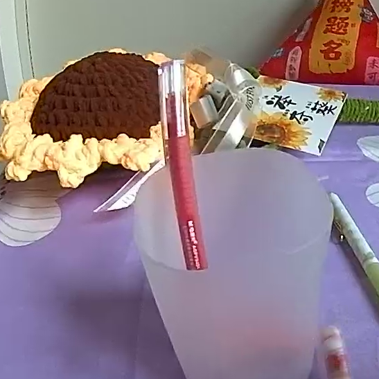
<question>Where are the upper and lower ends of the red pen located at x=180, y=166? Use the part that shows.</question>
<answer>x=170, y=60 and x=199, y=271</answer>
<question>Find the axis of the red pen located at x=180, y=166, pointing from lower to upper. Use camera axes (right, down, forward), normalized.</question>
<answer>x=-0.19, y=-0.98, z=-0.06</answer>
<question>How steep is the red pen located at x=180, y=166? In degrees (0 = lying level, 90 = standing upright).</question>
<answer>59 deg.</answer>
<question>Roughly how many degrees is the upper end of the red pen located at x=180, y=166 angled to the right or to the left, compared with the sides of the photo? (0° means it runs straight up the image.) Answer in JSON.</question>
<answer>{"direction": "left", "degrees": 8}</answer>
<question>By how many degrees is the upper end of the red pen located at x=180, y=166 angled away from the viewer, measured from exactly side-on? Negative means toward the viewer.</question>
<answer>0</answer>
